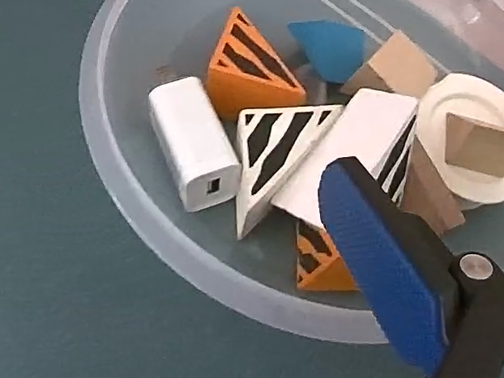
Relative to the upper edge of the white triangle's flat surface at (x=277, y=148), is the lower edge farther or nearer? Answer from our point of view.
nearer

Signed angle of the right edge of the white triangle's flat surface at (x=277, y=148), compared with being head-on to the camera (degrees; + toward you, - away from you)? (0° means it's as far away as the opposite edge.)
-9

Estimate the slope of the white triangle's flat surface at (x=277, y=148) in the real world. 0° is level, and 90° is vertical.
3°

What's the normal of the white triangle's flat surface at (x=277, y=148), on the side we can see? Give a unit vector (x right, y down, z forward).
x=0.10, y=-0.45, z=-0.89

